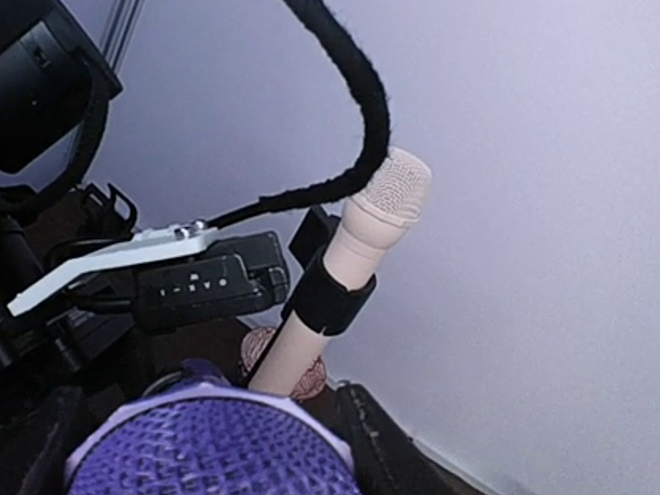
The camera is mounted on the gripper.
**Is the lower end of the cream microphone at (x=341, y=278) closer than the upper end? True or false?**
false

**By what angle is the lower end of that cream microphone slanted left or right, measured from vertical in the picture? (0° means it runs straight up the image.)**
33° left

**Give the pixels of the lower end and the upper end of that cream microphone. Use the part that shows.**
(x=261, y=396) and (x=414, y=155)

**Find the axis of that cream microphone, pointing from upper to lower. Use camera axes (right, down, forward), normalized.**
x=-0.45, y=0.77, z=0.45

